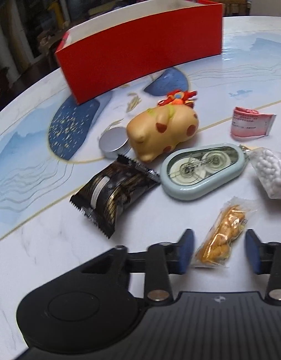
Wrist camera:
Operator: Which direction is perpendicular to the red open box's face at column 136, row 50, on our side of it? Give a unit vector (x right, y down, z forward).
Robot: x=0.33, y=0.77, z=-0.55
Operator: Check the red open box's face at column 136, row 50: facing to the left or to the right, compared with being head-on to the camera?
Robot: right
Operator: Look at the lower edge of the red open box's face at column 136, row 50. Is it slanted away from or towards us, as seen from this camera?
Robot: away
